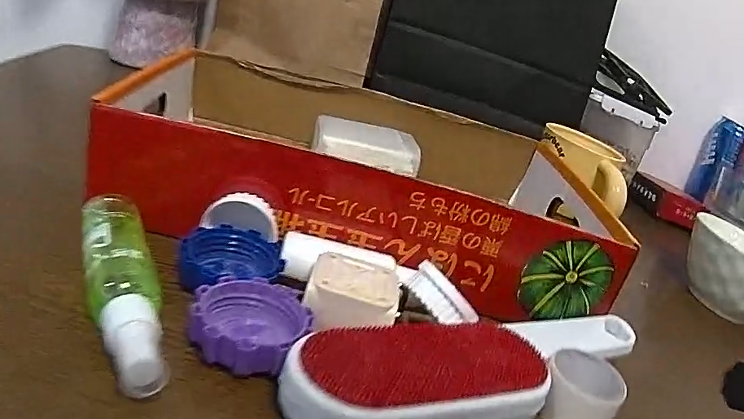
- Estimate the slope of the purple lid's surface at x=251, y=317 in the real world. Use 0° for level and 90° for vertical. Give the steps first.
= Normal (right, down, forward): x=0.29, y=-0.86, z=-0.43
Up: x=0.28, y=-0.89, z=-0.36
Result: 4°.
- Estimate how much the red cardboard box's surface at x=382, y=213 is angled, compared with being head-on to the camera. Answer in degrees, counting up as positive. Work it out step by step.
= Normal (right, down, forward): x=0.01, y=0.40, z=-0.92
Result: -24
